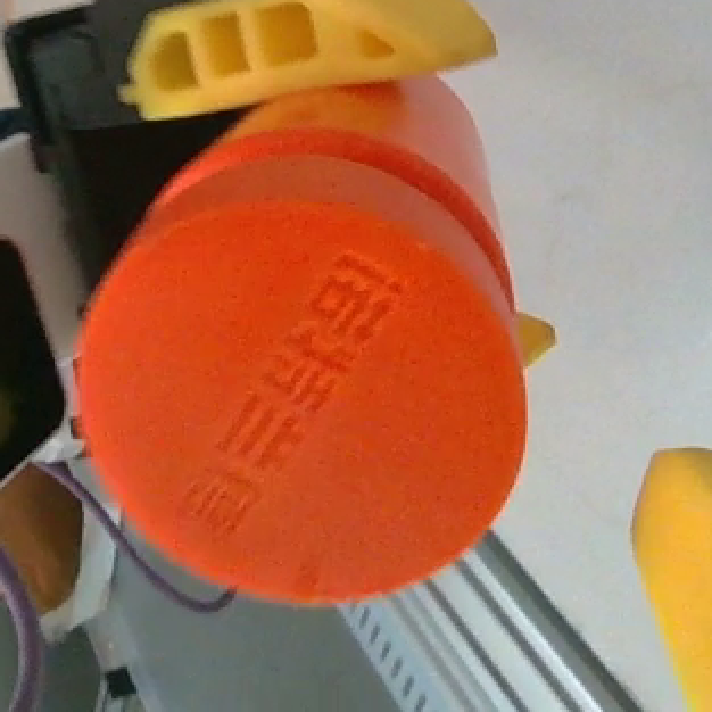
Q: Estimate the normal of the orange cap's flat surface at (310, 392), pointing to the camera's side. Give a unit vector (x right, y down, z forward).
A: (-0.08, 0.42, -0.90)
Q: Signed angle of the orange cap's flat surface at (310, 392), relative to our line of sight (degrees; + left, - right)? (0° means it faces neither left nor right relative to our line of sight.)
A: 9
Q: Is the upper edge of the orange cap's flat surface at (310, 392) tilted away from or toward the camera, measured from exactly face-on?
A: Toward
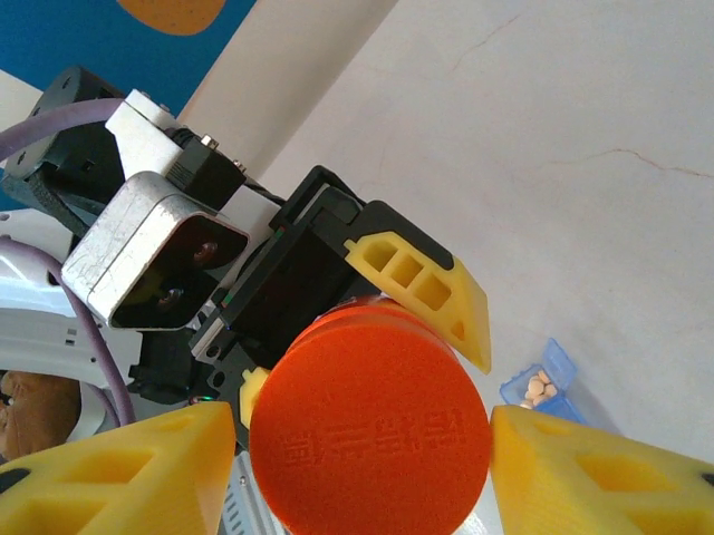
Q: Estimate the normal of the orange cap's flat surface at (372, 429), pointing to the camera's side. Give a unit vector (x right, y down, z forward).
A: (0.01, -0.07, -1.00)
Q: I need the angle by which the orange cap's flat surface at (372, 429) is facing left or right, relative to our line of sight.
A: 3° right
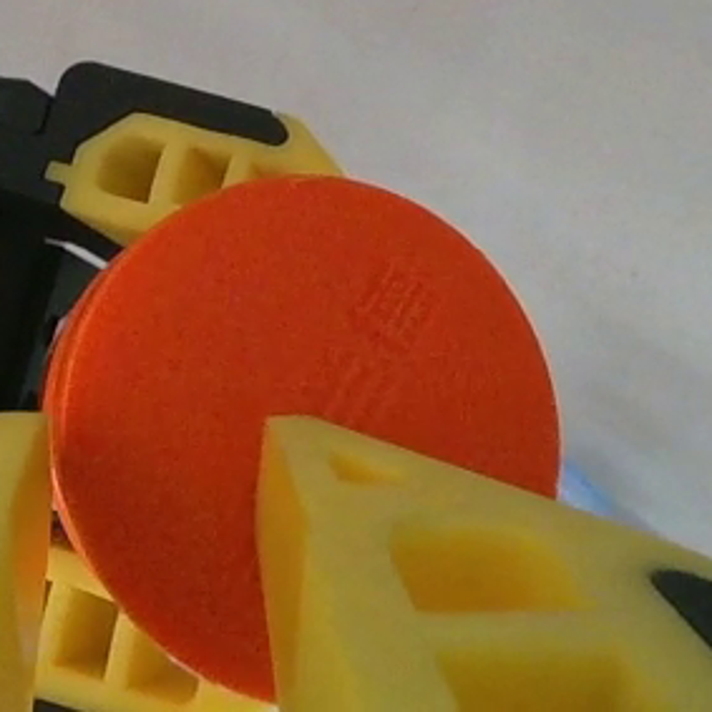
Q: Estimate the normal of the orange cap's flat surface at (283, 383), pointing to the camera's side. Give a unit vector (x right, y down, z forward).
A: (0.32, -0.05, -0.94)
